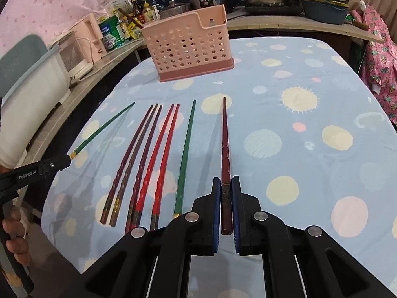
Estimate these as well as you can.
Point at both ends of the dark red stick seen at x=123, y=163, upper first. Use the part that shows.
x=152, y=104 and x=102, y=223
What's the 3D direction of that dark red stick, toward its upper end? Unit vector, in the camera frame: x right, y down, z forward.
[0.18, -0.80, 0.58]
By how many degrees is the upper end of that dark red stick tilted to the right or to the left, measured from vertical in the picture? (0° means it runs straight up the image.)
Right by 23°.
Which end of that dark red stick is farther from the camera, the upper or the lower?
Upper.
